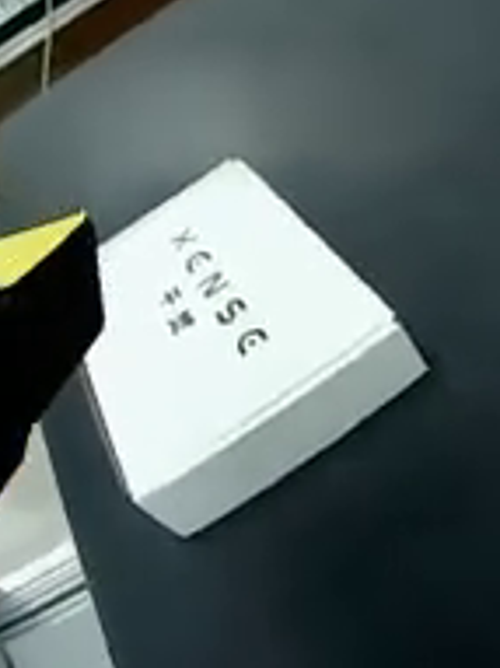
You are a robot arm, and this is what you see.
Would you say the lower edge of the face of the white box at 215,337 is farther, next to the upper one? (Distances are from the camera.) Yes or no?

No.

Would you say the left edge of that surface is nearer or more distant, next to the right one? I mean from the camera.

More distant.

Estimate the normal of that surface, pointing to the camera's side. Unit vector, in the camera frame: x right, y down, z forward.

x=-0.46, y=-0.59, z=-0.67

